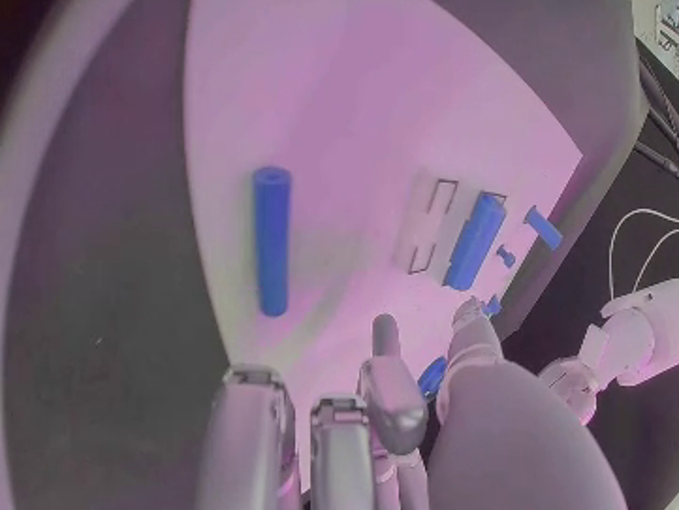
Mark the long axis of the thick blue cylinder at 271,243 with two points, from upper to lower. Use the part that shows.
273,168 and 275,315

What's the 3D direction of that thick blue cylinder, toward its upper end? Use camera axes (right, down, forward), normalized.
(0.13, -0.85, -0.52)

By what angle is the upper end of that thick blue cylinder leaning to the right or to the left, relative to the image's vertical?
Left by 1 deg

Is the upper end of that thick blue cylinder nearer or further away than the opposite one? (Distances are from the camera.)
Nearer

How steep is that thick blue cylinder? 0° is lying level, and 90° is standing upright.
1 deg

